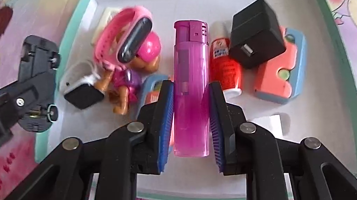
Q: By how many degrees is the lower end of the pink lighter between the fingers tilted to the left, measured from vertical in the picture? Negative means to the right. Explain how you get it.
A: Ends: lower 192,157; upper 190,20
Result: -1
